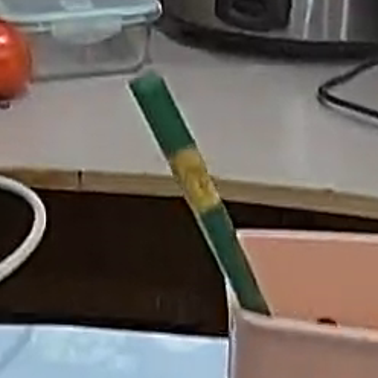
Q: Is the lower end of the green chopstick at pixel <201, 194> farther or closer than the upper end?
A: farther
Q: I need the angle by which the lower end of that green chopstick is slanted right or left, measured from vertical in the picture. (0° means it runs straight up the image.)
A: 25° right
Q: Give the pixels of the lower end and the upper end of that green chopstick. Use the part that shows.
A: <257, 318> and <142, 73>
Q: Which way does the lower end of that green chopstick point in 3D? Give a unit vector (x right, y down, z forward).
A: [0.35, 0.75, 0.56]
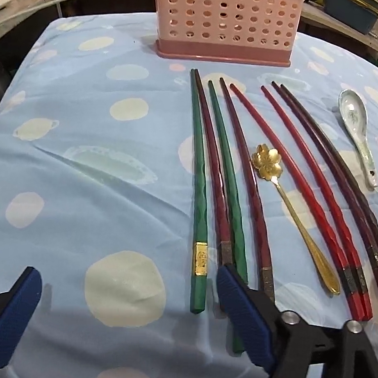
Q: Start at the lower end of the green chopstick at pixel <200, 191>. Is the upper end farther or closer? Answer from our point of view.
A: farther
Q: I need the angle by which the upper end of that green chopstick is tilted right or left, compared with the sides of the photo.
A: 1° left
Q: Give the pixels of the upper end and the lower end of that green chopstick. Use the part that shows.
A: <192, 70> and <196, 313>
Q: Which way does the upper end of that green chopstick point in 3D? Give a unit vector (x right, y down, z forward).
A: [0.01, -0.81, 0.58]
